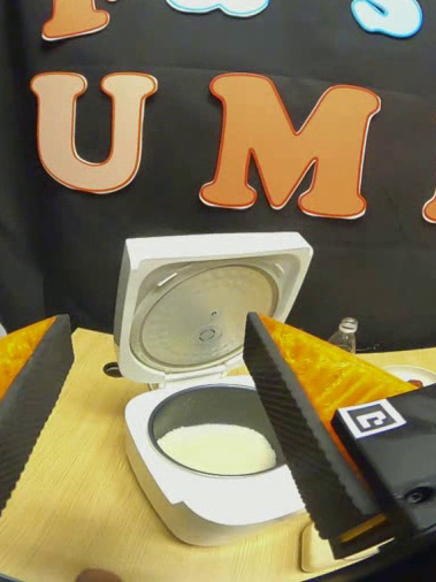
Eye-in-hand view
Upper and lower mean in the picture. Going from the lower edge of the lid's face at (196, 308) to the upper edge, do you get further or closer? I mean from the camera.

Closer.

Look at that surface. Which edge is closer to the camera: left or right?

Left.

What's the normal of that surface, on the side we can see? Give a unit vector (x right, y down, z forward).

[0.43, 0.59, -0.68]

